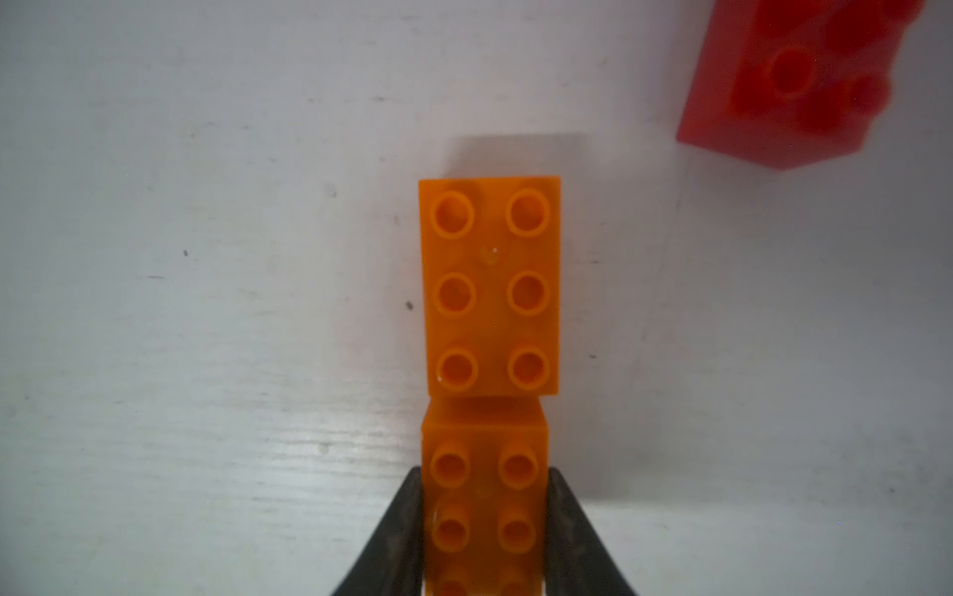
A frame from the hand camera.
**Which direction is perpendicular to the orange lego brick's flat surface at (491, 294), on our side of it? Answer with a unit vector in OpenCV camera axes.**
x=0.00, y=0.16, z=-0.99

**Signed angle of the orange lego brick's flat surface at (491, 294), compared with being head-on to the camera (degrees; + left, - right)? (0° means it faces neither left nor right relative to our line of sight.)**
-3

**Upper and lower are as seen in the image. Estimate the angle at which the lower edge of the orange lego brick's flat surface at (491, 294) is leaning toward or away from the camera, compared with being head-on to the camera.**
away by 9 deg

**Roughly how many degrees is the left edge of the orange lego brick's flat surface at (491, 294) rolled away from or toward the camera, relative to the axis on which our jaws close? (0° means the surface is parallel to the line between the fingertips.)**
toward by 1 deg

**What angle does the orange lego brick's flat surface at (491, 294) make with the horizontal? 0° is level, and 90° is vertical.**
0 deg

